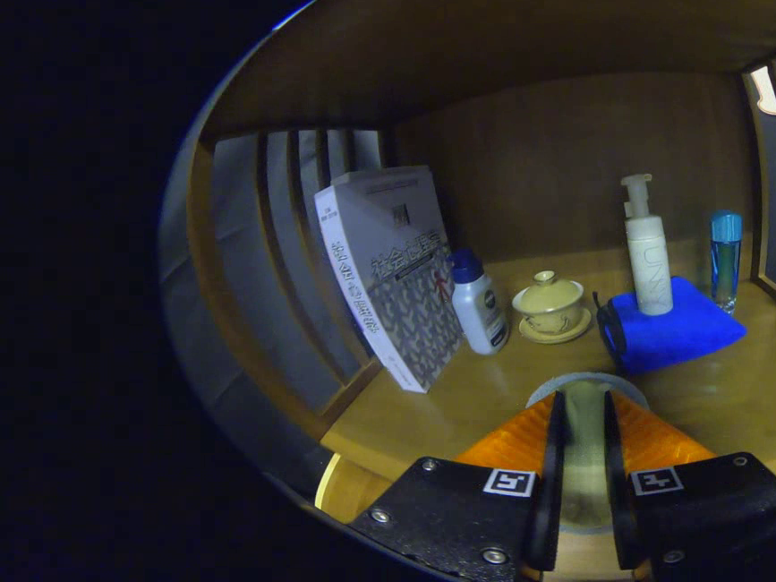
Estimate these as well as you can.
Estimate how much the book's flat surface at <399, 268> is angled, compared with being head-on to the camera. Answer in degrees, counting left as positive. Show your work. Normal (right, down, forward): [0.69, -0.07, -0.72]
Result: -47
